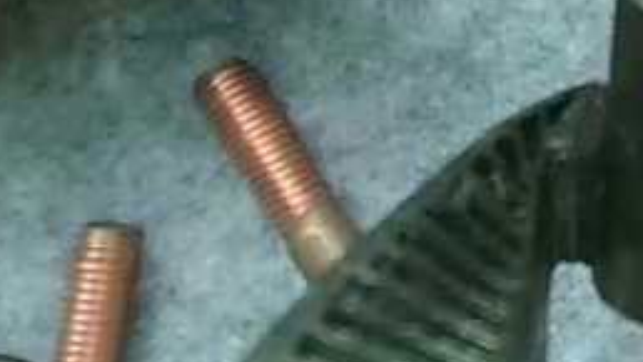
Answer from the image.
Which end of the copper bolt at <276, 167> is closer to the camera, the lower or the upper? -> Lower
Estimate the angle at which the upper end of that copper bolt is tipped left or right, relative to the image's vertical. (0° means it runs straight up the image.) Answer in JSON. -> {"direction": "left", "degrees": 33}
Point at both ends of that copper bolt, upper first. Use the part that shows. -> <213, 69> and <338, 265>
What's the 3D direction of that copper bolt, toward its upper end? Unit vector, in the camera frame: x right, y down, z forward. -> (-0.54, -0.83, 0.14)
